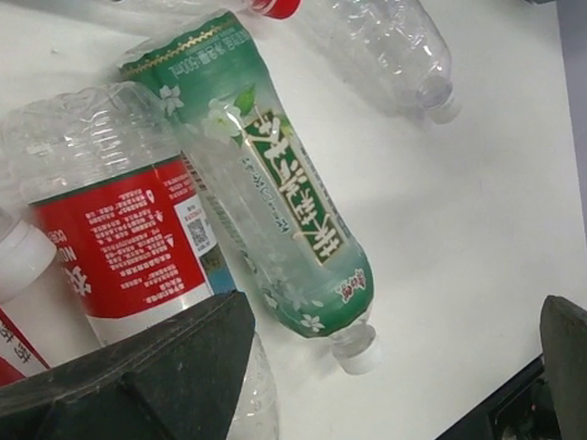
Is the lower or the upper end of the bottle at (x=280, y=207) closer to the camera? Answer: The upper end
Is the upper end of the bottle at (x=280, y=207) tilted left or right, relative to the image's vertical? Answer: Left
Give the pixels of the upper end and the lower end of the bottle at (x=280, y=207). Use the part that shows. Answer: (x=184, y=26) and (x=367, y=371)
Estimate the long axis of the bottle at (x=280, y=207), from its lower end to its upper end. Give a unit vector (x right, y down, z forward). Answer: (-0.44, -0.85, -0.29)
